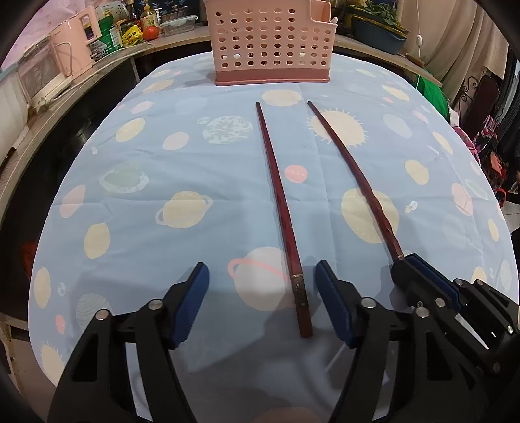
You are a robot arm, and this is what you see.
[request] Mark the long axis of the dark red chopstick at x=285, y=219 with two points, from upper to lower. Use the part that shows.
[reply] x=257, y=102 and x=307, y=337
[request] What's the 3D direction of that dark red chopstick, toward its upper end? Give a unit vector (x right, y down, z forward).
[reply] [-0.13, -0.86, 0.50]
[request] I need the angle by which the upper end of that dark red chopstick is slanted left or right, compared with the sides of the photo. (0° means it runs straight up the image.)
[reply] left by 12 degrees
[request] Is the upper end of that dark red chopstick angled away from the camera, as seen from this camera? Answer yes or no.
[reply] yes
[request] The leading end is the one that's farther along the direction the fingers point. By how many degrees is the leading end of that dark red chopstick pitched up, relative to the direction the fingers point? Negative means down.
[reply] 44
